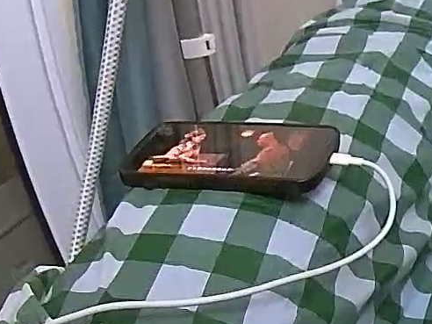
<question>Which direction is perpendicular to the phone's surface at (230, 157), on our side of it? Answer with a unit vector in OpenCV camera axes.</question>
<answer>x=-0.18, y=-0.85, z=-0.49</answer>
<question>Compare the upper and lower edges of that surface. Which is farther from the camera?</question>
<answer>The upper edge</answer>
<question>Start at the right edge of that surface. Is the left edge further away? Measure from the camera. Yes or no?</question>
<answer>Yes</answer>
